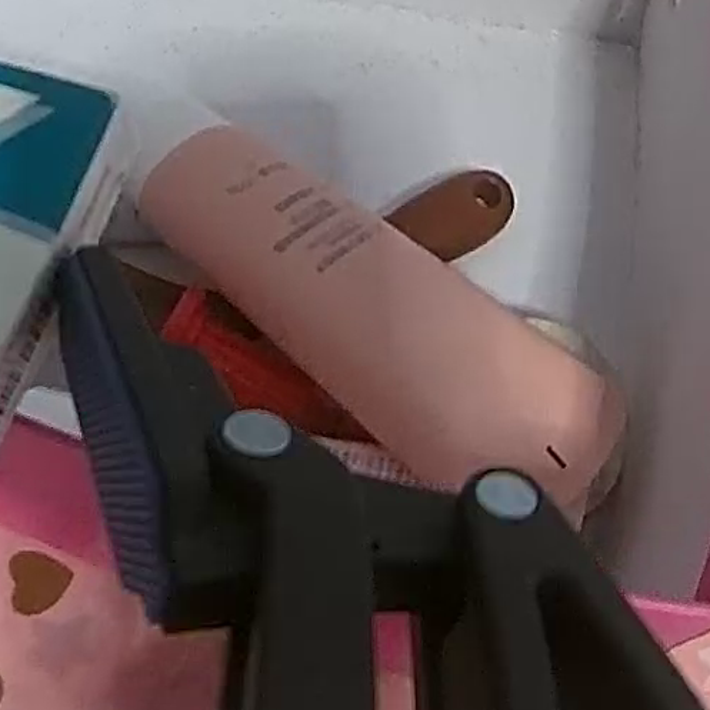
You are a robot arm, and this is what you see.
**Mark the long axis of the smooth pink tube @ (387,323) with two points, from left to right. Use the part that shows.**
(159,158) and (605,489)

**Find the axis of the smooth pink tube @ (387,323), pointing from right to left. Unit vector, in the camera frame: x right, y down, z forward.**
x=-0.79, y=-0.60, z=0.15

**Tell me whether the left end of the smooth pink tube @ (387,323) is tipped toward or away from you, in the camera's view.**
Away from me

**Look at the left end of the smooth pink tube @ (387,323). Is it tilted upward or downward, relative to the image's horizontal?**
Upward

